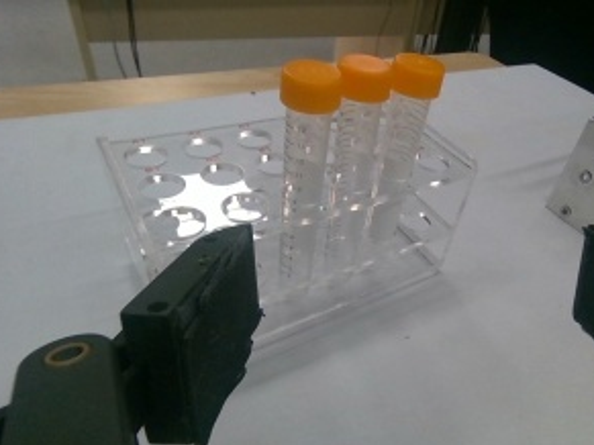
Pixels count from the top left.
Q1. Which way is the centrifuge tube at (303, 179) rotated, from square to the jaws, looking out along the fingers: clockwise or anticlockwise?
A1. clockwise

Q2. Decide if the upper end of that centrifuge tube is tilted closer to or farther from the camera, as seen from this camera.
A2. closer to the camera

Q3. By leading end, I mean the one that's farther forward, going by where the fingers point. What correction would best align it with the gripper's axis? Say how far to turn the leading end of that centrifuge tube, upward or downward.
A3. turn it 67° upward

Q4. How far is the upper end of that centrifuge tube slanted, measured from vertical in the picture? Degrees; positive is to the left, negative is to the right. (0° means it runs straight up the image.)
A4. -6

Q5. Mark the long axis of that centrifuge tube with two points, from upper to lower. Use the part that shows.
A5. (316, 60) and (291, 291)

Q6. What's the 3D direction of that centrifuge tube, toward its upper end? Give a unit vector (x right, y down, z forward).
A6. x=0.08, y=-0.78, z=-0.62

